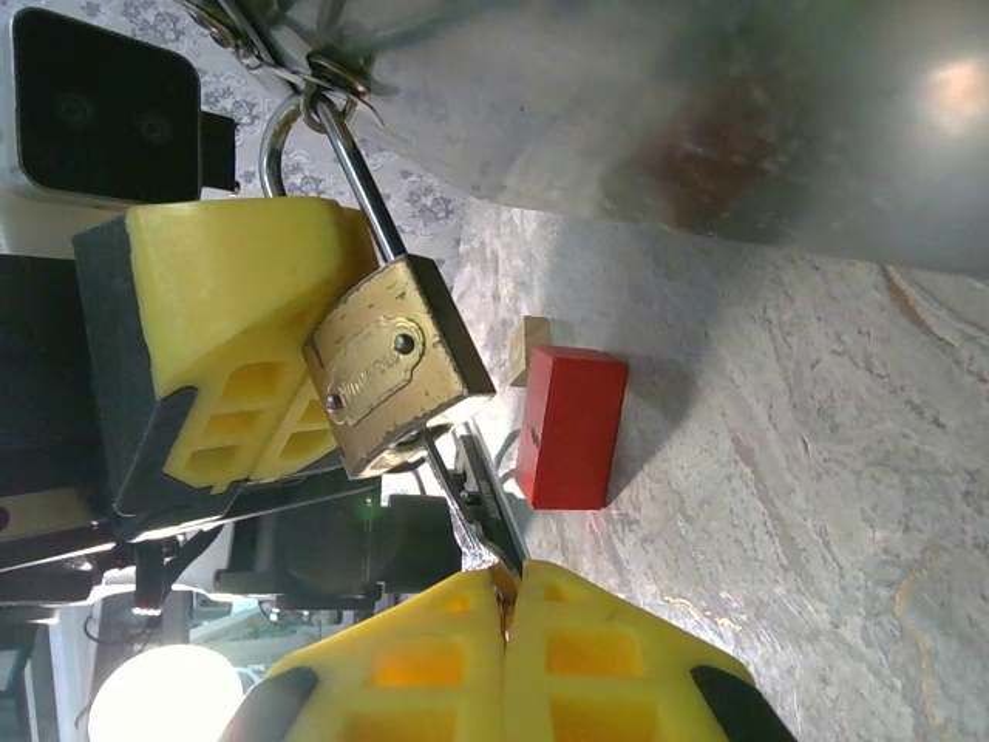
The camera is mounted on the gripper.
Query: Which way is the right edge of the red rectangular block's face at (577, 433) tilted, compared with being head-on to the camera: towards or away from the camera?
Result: away
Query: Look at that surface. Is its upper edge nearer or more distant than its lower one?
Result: nearer
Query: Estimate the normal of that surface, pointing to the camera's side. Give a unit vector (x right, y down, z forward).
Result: [0.19, 0.20, -0.96]
